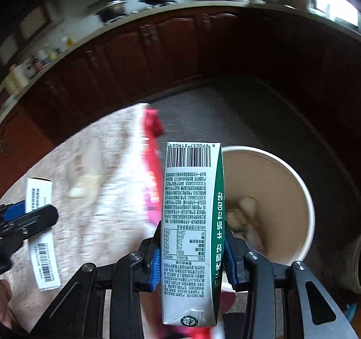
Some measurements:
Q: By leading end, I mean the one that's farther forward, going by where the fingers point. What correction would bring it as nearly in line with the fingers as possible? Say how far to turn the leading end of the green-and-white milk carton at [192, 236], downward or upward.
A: turn it 63° down
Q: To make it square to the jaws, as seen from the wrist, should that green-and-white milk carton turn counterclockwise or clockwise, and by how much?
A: turn it 1° CW
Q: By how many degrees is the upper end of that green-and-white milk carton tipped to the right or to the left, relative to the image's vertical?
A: 1° left
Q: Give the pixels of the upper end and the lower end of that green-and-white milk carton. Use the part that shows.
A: [191, 141] and [193, 328]
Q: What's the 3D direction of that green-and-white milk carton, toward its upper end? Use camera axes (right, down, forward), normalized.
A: x=0.01, y=-0.95, z=0.30
